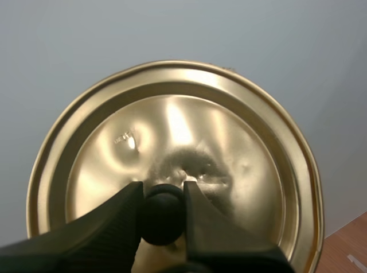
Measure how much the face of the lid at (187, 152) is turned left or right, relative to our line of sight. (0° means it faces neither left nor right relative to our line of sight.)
5° left
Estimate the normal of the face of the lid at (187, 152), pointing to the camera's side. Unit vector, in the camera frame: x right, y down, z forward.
[-0.10, -0.05, -0.99]
